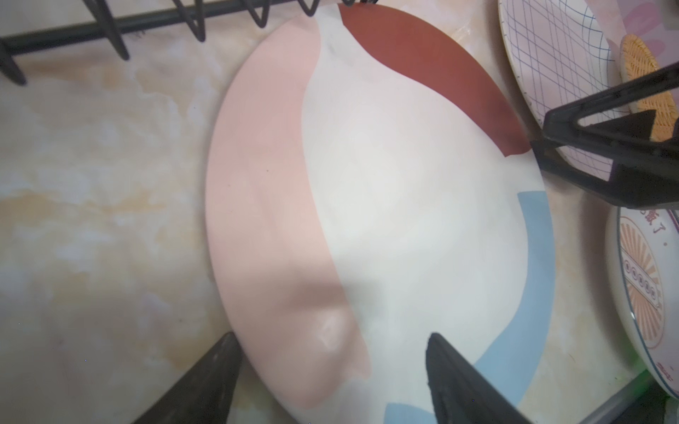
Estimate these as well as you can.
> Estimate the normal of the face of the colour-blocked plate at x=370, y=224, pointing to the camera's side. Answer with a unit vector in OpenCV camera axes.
[0.41, -0.18, -0.89]
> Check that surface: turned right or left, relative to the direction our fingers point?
right
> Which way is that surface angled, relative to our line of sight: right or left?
right
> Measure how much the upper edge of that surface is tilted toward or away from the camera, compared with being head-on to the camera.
away by 9°
